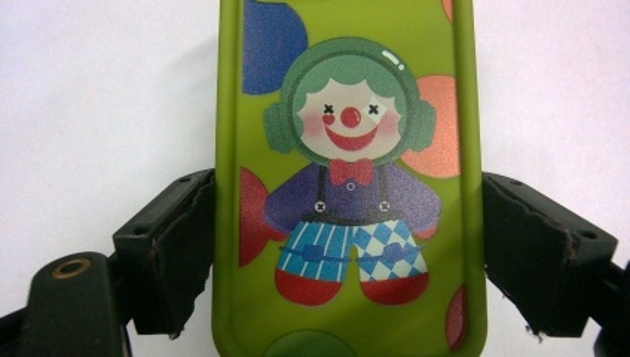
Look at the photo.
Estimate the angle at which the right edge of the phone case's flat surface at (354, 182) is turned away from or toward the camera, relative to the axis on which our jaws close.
0 degrees

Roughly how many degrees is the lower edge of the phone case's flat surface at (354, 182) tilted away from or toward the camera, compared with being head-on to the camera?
5 degrees toward the camera

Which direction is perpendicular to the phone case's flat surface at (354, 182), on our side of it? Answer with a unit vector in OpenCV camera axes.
[0.00, -0.09, -1.00]

